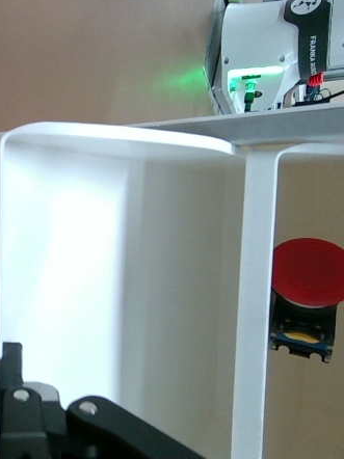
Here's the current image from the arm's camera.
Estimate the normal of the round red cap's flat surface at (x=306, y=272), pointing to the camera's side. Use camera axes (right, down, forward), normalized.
x=-0.16, y=-0.34, z=-0.93
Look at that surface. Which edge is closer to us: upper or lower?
Lower.
